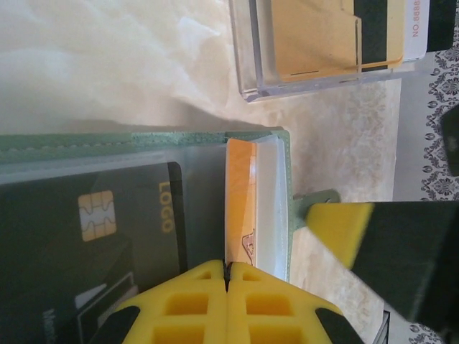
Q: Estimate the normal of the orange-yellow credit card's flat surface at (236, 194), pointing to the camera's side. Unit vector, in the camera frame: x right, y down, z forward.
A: [0.64, -0.10, -0.76]
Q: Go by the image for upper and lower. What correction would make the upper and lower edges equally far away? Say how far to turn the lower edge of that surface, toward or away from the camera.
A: turn it away from the camera by 3°
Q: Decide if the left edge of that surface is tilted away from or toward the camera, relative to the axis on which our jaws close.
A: toward
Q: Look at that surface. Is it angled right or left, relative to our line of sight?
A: right
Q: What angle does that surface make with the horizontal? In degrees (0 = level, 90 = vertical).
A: 15°
